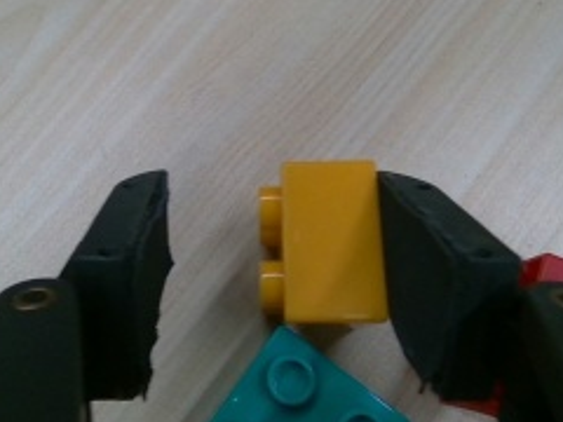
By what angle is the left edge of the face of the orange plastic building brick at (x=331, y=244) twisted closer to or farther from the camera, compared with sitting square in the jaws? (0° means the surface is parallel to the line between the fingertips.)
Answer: closer to the camera by 1°
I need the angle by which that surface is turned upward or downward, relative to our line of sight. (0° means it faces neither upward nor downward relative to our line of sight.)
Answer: upward by 13°
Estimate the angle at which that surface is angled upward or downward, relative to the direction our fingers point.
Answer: upward by 37°
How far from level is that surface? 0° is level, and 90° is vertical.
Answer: 5°
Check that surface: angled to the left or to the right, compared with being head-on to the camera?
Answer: to the right
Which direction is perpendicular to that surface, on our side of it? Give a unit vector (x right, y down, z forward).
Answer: x=0.12, y=-0.29, z=-0.95
